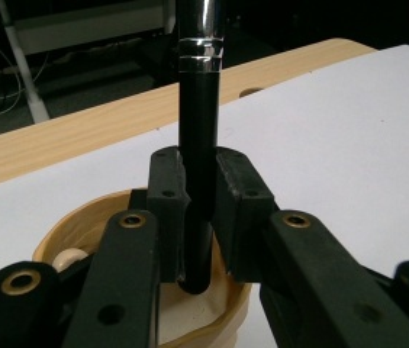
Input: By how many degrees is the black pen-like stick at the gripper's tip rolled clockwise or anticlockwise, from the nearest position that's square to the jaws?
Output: 0°
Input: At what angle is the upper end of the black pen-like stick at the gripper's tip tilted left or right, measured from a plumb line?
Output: Left by 2°
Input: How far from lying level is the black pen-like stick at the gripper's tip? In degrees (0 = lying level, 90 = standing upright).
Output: 60°
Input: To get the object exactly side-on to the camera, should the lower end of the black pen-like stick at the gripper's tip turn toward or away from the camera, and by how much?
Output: Turn it toward the camera by 11°
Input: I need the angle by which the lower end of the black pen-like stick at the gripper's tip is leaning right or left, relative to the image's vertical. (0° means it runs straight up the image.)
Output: Left by 1°
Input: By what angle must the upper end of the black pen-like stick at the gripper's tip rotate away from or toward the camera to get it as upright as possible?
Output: Turn it toward the camera by 30°
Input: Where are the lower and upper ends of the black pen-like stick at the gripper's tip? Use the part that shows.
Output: (198, 292) and (201, 0)
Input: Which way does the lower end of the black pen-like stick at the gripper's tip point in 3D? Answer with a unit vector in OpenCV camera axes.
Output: (-0.01, 0.97, 0.23)
